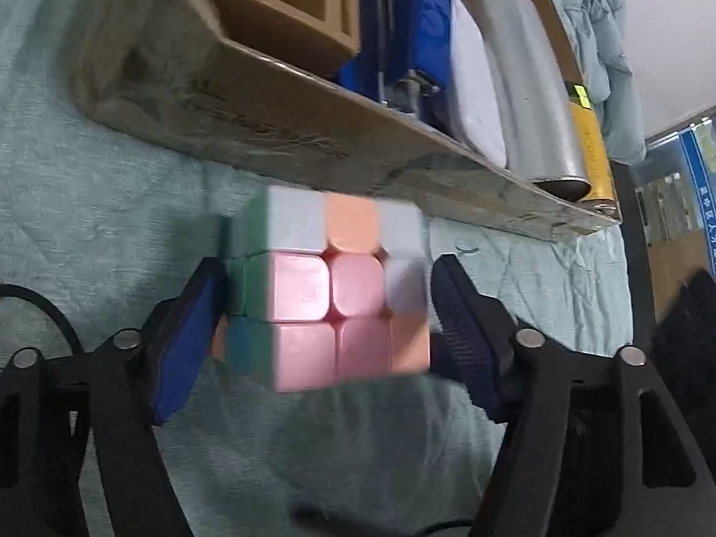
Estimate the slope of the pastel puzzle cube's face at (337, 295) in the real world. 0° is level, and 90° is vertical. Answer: 7 degrees
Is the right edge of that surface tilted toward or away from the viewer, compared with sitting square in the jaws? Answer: away
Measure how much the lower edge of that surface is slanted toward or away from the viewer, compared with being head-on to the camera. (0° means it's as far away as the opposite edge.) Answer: 1 degree toward
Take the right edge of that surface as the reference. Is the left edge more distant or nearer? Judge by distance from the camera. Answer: nearer
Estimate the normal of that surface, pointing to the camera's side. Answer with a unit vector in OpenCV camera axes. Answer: x=0.56, y=-0.08, z=-0.83
